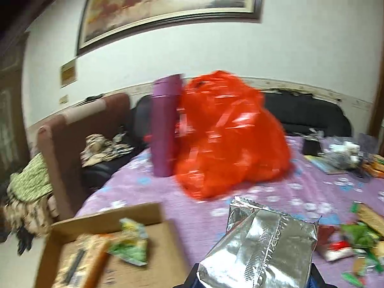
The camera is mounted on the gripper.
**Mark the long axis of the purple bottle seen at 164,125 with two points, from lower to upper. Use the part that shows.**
164,177 and 169,74

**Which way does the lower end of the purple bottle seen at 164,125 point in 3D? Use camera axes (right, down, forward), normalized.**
(-0.03, 0.98, 0.17)

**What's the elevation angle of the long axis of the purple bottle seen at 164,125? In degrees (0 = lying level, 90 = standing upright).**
79 degrees

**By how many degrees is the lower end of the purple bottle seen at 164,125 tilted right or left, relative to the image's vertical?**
3 degrees left

